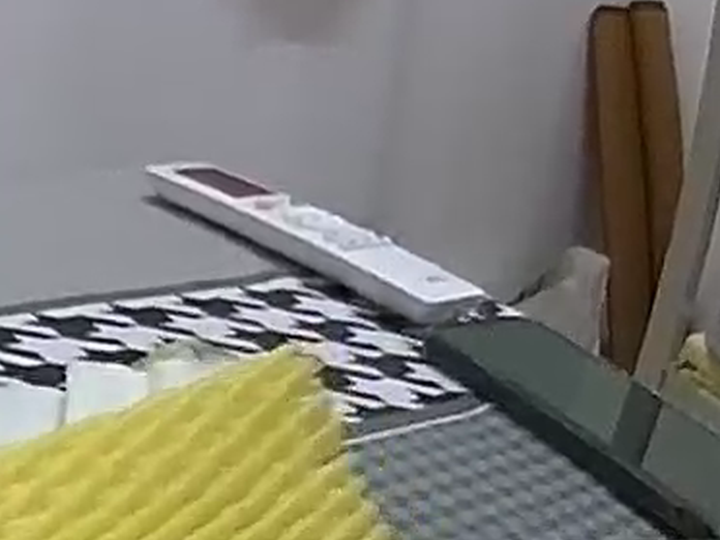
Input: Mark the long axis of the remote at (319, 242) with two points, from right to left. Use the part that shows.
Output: (485, 323) and (150, 169)
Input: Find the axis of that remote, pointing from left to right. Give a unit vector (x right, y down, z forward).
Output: x=0.78, y=0.34, z=-0.53
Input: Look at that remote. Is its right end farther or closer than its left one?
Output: Closer
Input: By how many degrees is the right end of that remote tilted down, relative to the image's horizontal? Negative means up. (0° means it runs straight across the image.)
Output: 25
